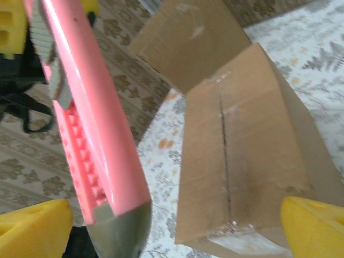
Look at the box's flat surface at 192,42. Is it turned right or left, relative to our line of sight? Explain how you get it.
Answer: Normal (right, down, forward): (0.40, 0.42, -0.82)
Result: right
